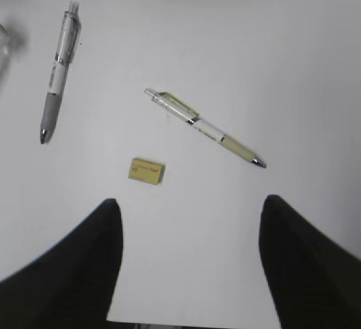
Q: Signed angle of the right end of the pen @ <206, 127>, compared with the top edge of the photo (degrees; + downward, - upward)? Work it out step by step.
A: Ends: right <265, 167>; left <146, 87>
Result: 34
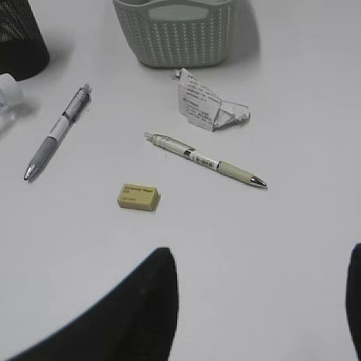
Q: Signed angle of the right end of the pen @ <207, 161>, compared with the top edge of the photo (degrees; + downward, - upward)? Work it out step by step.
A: Ends: right <266, 186>; left <144, 134>
Result: 23
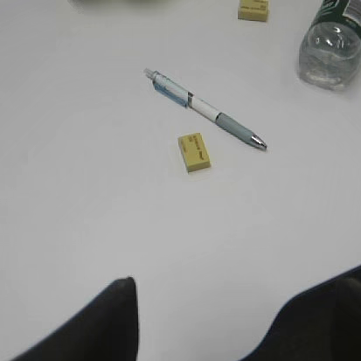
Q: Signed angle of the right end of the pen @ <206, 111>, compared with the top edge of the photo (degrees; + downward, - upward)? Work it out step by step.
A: Ends: right <266, 147>; left <143, 72>
Result: 31
